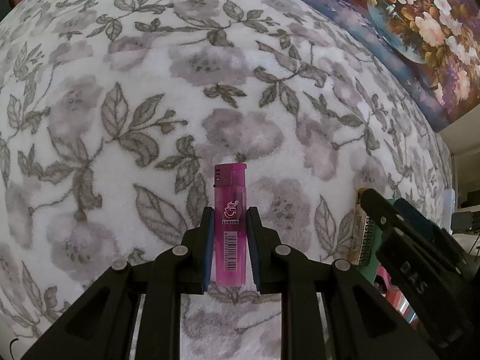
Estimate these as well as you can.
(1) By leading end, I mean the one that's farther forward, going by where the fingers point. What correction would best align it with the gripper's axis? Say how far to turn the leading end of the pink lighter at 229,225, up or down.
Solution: turn it down by 65°
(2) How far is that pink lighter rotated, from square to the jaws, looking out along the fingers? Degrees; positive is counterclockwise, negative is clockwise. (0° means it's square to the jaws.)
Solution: -1
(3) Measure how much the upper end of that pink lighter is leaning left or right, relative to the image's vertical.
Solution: right by 1°
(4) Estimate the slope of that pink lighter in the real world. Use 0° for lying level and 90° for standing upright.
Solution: 3°
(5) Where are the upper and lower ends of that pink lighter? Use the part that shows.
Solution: 230,163 and 228,287
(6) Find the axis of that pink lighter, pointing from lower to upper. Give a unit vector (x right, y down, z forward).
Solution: [0.01, -1.00, 0.08]
